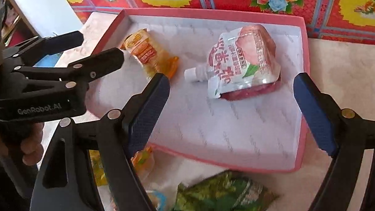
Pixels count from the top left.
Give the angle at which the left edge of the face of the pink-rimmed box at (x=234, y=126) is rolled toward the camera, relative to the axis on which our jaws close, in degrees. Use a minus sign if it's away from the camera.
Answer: -7
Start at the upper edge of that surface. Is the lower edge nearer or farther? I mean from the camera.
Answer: Nearer.
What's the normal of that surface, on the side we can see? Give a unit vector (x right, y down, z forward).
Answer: x=-0.32, y=-0.32, z=-0.89
